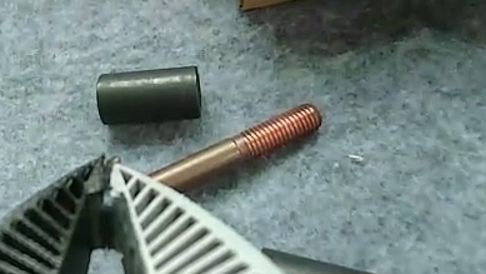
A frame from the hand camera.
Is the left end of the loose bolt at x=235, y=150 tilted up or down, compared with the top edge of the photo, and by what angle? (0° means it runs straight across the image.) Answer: Down by 23°
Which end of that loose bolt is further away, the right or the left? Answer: Right
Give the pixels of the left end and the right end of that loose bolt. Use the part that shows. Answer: x=154, y=185 and x=320, y=114
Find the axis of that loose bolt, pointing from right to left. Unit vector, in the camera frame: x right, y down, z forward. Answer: [-0.88, 0.39, -0.27]
